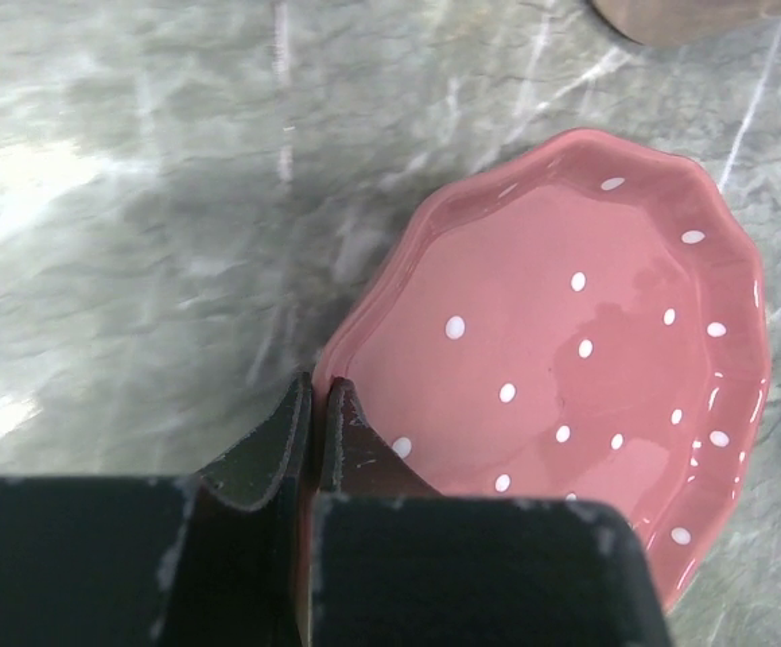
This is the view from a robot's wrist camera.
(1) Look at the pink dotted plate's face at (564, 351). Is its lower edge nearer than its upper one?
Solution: No
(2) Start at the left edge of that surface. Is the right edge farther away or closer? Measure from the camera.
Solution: Farther away
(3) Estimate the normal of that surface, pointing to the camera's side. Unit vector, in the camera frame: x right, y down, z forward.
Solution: [0.45, 0.14, -0.88]
